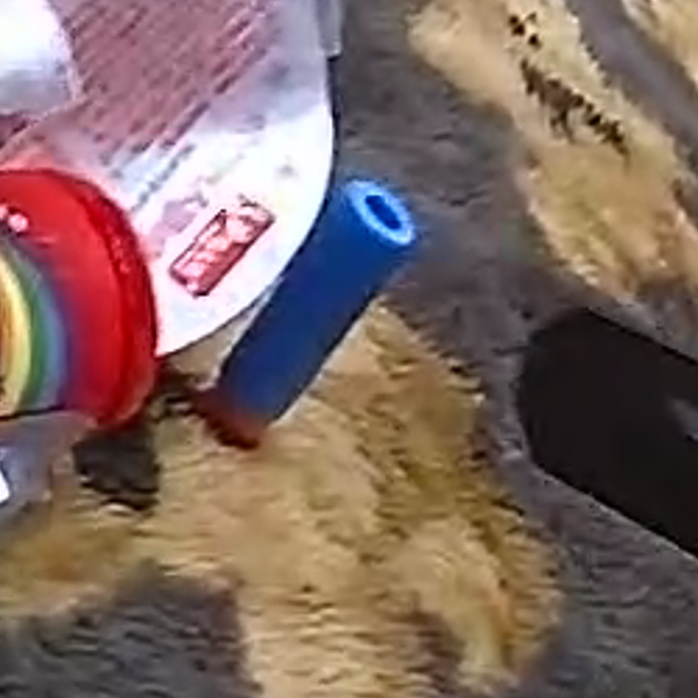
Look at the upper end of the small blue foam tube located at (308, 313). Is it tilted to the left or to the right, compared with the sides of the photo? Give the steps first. Ends: upper (395, 191); lower (217, 432)
Result: Right
